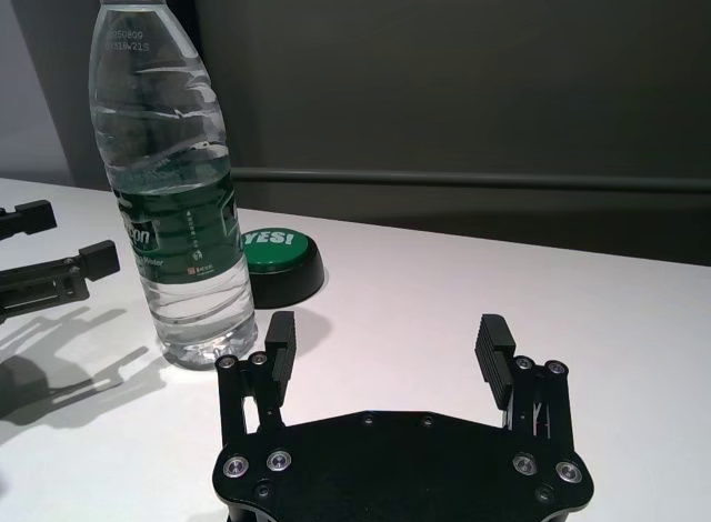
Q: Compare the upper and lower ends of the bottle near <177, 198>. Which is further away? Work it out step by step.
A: Ends: lower <218, 364>; upper <130, 0>
Axis, upper to lower (right, down, forward): [0.03, 0.88, 0.48]
Result: Lower.
